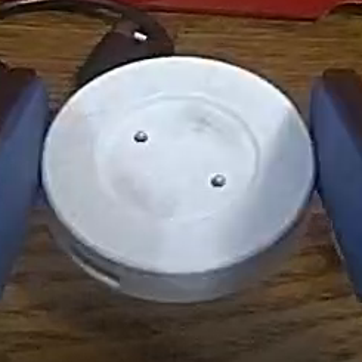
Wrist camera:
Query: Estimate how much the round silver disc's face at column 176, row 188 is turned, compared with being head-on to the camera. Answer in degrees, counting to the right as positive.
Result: -5
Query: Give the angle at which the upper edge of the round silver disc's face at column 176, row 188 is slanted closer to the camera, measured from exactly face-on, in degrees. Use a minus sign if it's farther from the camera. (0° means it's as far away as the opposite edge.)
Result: -28
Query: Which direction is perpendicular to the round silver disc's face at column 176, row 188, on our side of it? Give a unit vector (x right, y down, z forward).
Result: [-0.07, -0.47, -0.88]
